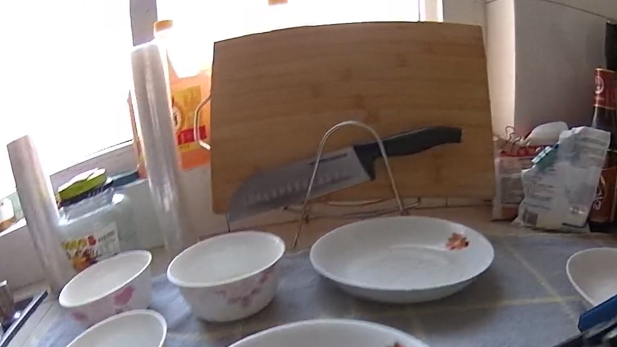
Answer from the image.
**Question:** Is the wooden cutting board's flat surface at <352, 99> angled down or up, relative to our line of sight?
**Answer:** Up

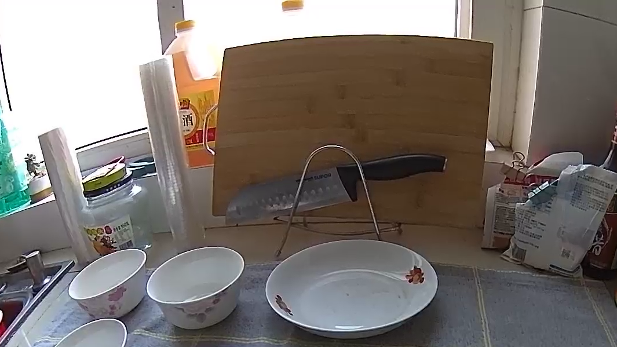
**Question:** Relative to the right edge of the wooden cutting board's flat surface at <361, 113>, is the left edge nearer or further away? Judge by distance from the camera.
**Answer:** Further away

